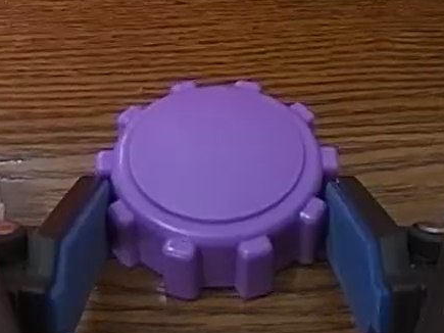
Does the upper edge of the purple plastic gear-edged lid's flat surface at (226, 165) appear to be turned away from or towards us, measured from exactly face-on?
Away

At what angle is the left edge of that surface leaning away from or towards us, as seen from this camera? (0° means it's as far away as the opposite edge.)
0 degrees

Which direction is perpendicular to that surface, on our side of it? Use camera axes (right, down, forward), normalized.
(0.00, -0.62, -0.78)

